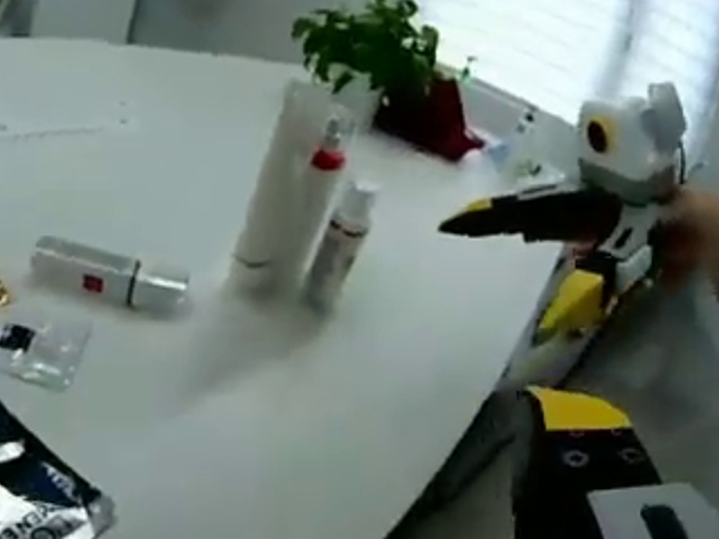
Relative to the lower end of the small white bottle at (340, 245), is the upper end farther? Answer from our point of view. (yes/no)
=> No.
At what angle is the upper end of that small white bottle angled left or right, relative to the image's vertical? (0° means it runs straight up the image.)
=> 23° right.
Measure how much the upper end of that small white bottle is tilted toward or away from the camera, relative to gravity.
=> 2° away.
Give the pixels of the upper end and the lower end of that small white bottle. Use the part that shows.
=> (365, 183) and (313, 307)
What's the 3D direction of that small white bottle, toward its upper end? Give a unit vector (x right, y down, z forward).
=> (0.37, -0.82, -0.43)
